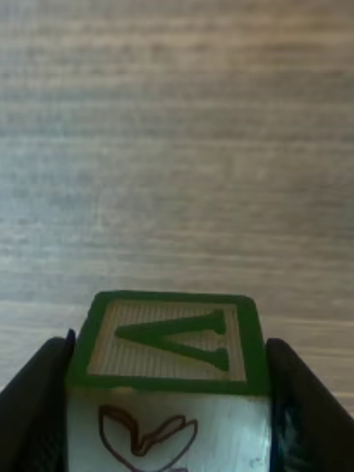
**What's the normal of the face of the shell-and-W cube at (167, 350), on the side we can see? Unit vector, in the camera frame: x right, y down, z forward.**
x=0.03, y=-0.92, z=-0.39

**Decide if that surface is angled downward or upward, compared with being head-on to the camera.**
upward

